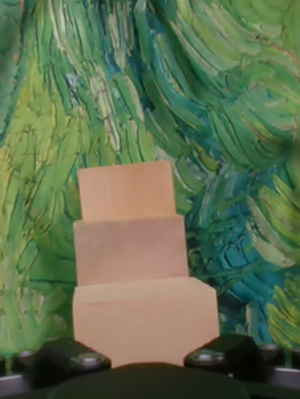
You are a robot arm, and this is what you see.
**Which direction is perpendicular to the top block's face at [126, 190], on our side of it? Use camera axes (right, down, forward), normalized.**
(0.07, -0.19, -0.98)

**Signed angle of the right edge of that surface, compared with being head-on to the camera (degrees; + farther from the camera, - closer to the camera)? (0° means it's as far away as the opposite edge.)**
2

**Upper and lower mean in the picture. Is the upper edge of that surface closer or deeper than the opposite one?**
Deeper

